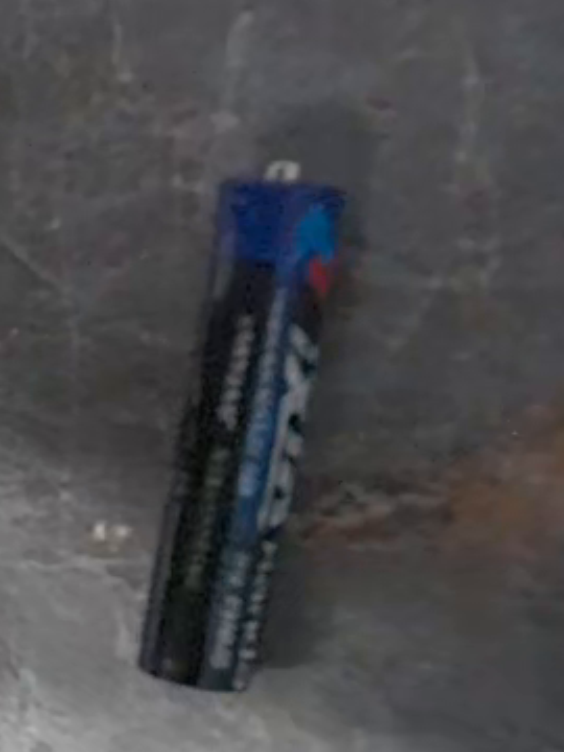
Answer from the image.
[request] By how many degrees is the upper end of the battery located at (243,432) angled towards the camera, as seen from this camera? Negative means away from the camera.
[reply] 3
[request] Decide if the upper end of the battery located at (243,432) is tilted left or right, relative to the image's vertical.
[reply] Right
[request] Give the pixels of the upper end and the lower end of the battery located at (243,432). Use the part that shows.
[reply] (300,165) and (189,686)
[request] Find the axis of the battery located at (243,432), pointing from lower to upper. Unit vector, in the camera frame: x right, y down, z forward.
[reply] (0.18, -0.98, -0.01)
